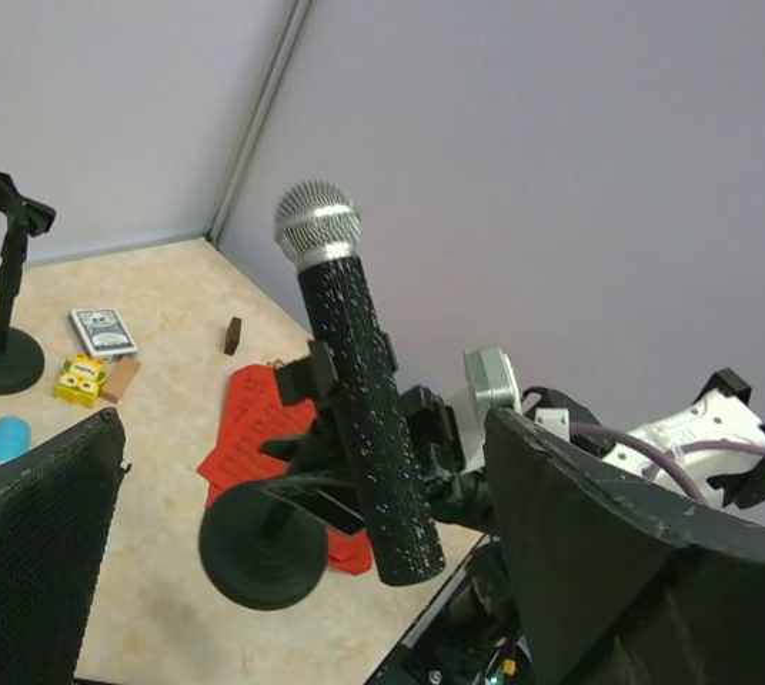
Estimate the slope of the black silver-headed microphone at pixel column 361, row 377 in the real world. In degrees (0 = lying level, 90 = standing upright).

35 deg.

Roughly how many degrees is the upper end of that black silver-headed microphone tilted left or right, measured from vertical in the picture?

Left by 15 deg.

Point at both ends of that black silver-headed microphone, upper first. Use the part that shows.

column 309, row 181 and column 414, row 583

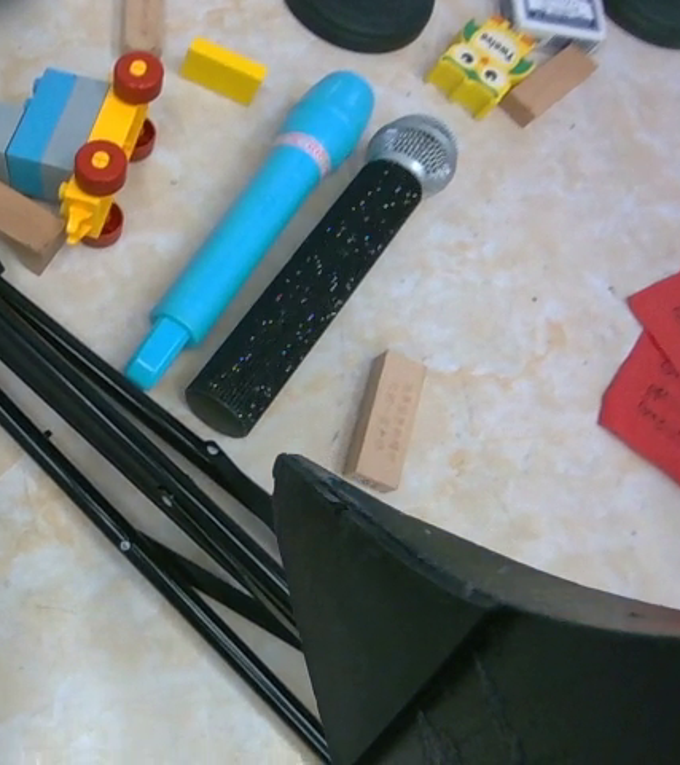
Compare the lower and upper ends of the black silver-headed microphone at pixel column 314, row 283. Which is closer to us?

The lower end.

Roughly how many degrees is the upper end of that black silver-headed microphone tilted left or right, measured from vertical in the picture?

Right by 36 deg.

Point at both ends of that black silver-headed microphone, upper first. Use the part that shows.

column 435, row 118 and column 209, row 425

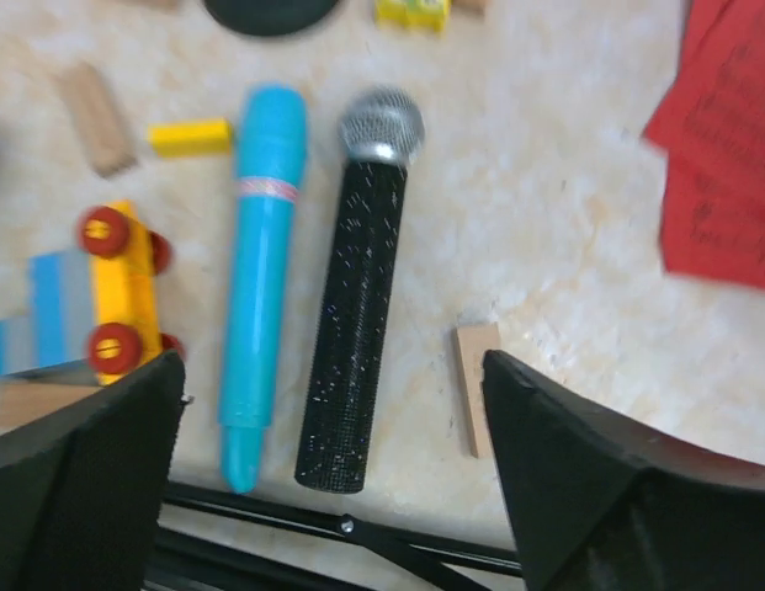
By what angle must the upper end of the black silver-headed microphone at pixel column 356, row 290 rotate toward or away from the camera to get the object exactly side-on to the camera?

Turn it toward the camera by 10 deg.

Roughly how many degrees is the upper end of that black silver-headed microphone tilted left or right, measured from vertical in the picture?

Right by 8 deg.

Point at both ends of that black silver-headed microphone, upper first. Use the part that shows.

column 386, row 87 and column 327, row 491

